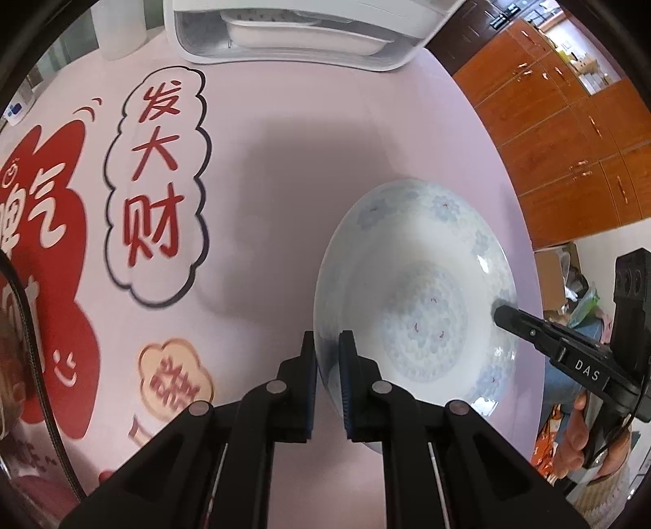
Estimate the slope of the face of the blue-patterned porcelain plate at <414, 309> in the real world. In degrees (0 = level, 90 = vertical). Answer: 2 degrees
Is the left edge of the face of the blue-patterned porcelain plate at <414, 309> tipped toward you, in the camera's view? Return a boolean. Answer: True
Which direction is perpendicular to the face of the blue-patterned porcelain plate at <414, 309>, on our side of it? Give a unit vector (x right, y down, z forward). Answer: (0.32, -0.15, -0.94)
